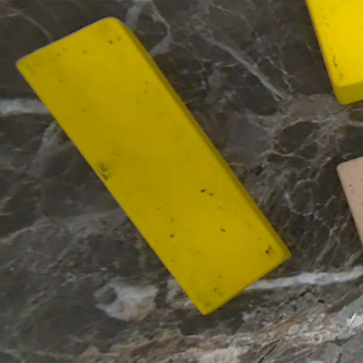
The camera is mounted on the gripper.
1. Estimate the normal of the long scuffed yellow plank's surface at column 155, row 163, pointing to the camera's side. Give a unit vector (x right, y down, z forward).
[-0.31, -0.07, -0.95]
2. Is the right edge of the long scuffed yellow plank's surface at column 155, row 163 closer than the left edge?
yep
